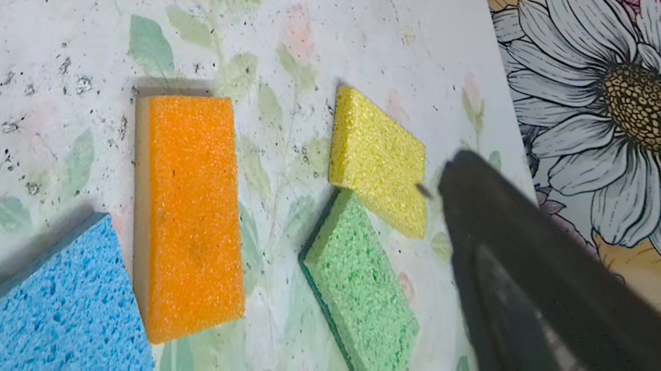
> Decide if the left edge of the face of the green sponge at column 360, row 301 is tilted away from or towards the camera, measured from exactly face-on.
towards
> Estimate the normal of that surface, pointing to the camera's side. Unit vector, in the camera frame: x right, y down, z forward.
x=0.81, y=0.00, z=-0.59
